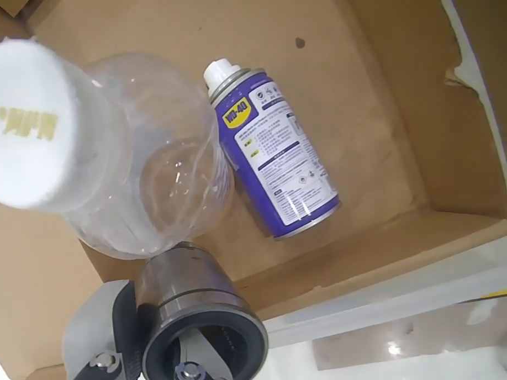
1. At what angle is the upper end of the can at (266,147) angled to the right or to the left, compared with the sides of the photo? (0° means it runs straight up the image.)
27° to the left
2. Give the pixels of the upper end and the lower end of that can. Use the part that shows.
(218,56) and (307,228)
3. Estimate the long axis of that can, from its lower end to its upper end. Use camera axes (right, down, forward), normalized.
x=-0.49, y=-0.87, z=0.03
